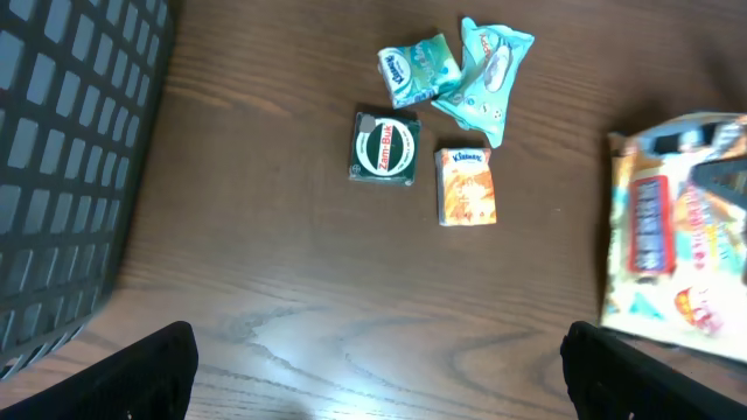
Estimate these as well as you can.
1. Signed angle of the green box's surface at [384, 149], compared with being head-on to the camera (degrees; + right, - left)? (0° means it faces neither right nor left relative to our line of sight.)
6
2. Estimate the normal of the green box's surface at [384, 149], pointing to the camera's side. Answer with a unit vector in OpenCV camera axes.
(0.07, -0.04, -1.00)
